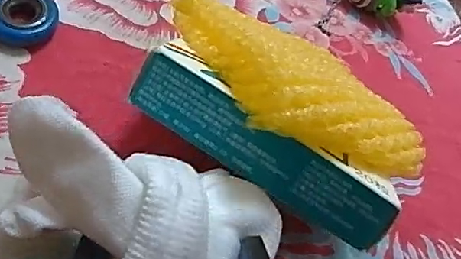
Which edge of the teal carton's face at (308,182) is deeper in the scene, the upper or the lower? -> Lower
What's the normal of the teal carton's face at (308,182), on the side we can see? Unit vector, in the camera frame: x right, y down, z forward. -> x=-0.12, y=0.32, z=-0.94
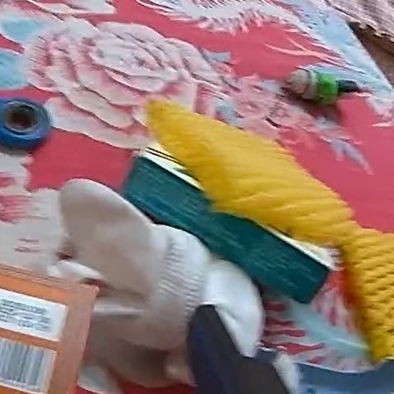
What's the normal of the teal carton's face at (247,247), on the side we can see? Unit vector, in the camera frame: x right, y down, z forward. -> x=-0.09, y=0.28, z=-0.96
